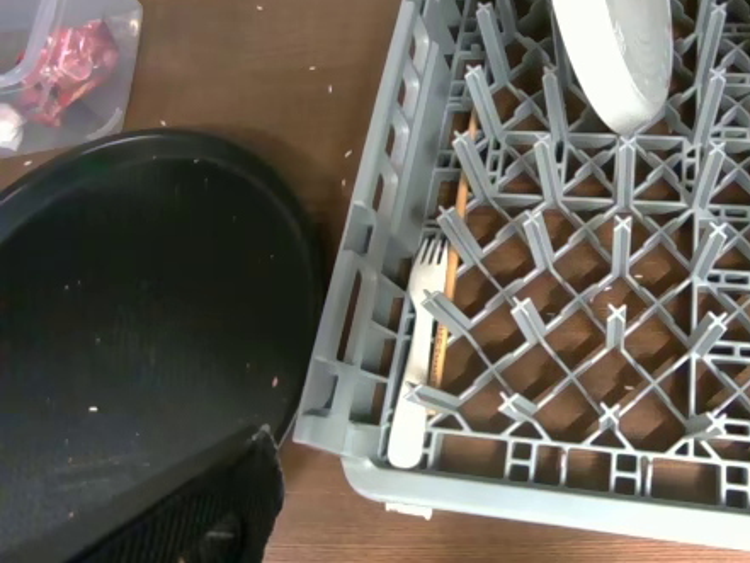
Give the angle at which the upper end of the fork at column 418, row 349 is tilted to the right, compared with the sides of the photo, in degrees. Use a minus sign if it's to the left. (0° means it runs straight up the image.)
7
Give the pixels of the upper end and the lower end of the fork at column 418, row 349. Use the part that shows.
column 432, row 238 and column 403, row 468
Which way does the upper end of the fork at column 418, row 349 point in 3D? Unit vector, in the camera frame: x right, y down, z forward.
(0.14, -0.96, 0.23)
